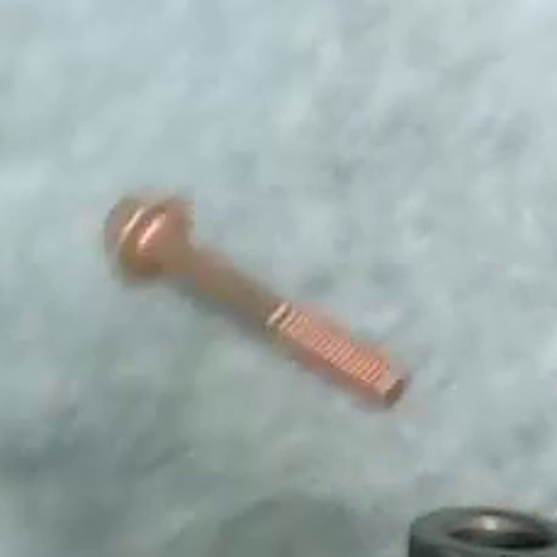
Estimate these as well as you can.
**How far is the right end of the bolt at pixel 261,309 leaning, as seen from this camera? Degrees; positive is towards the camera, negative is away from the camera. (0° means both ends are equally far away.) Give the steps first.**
Ends: right 402,395; left 106,216
Axis, left to right (right, down, forward): (0.74, 0.43, -0.52)
Result: 32

